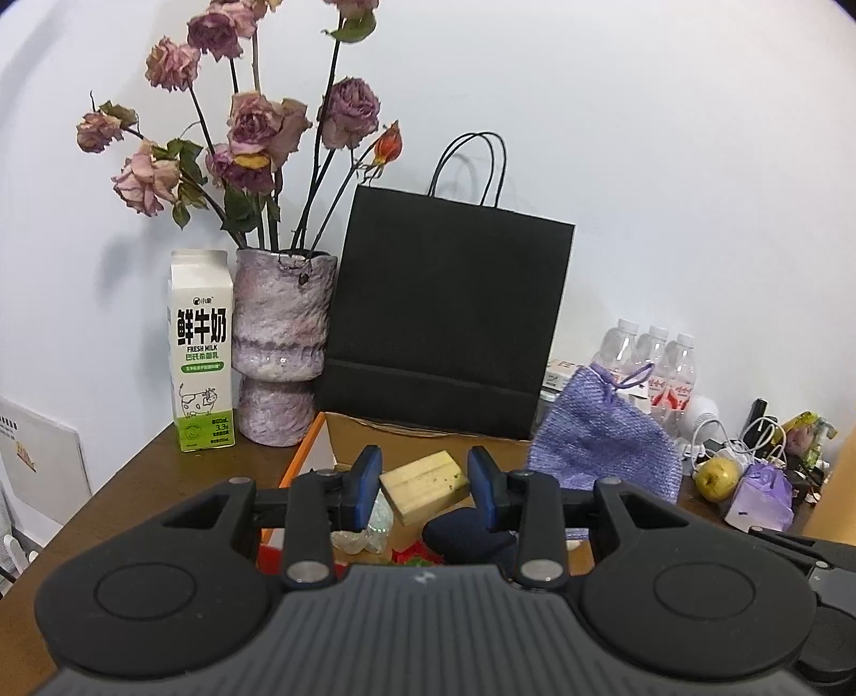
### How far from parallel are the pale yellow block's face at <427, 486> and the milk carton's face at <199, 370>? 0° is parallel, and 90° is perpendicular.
78 degrees

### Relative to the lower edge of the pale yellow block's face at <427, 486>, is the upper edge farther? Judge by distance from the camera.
yes

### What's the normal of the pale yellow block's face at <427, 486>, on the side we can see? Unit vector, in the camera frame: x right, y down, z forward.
(0.01, -0.80, -0.60)

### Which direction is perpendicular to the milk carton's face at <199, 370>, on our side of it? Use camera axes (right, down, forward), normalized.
(0.64, 0.27, -0.72)

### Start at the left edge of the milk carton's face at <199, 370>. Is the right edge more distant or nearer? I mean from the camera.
more distant

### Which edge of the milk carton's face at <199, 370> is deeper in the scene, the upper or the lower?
the lower edge

